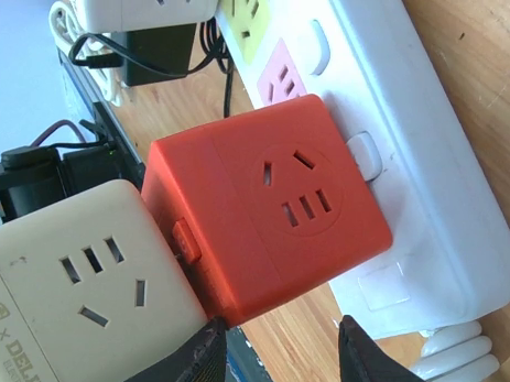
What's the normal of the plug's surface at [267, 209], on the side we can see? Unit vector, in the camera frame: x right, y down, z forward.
(0.22, -0.39, -0.89)
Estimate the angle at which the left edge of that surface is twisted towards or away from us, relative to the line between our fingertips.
towards by 19°
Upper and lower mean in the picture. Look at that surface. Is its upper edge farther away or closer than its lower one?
farther away
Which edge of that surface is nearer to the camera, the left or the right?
left
